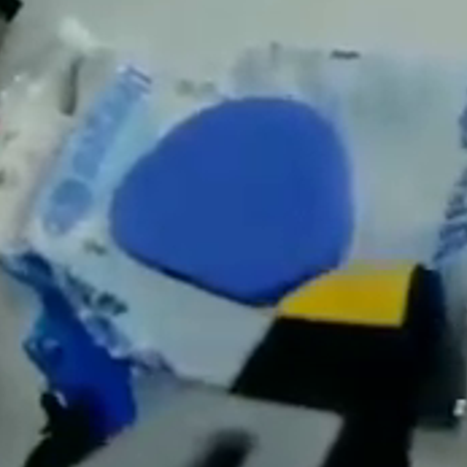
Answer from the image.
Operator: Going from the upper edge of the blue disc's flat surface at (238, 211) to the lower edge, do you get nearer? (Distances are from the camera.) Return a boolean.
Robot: True
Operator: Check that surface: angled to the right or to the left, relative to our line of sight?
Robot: To the left.
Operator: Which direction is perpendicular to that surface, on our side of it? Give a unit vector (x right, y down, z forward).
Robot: [-0.66, -0.41, -0.63]
